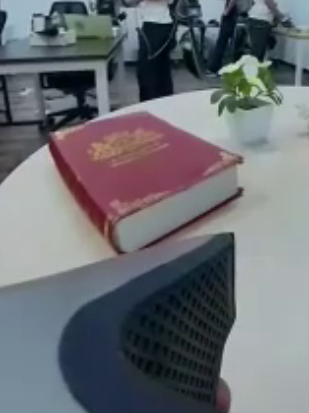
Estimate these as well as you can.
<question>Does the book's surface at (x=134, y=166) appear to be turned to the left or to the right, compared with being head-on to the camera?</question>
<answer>Left</answer>
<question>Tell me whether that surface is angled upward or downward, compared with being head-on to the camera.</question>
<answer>Up</answer>
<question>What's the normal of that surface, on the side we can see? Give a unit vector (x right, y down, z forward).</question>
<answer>x=-0.18, y=-0.79, z=-0.58</answer>
